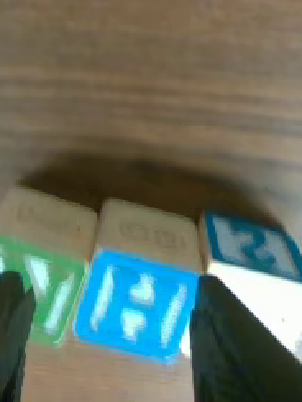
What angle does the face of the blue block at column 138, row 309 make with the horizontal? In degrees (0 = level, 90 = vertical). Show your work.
Normal (right, down, forward): x=0.01, y=0.43, z=-0.90
Up: x=0.00, y=0.45, z=-0.89
Result: 1°
